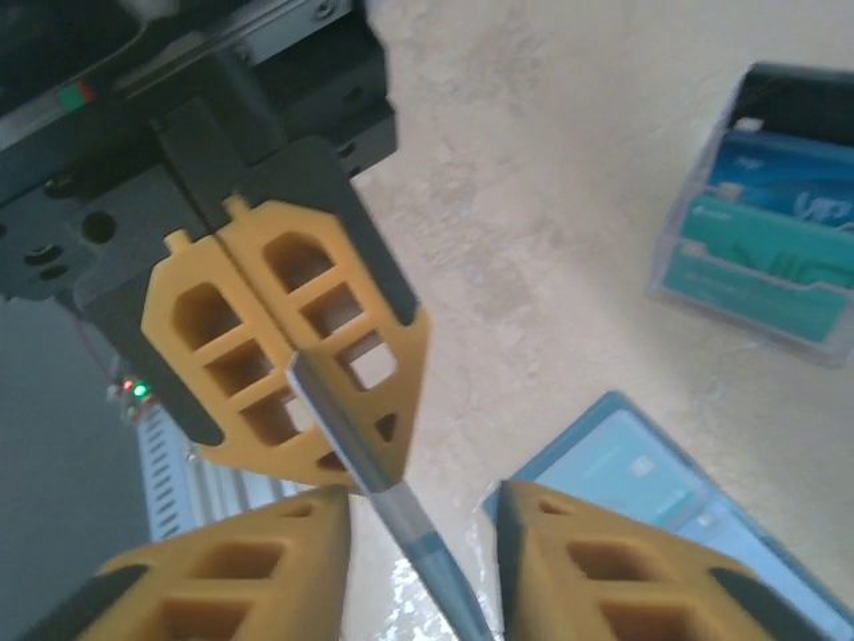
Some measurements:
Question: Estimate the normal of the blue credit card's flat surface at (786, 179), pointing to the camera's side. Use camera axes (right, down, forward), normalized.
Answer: (-0.68, 0.33, -0.65)

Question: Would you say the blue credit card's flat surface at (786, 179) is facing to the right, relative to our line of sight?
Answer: No.

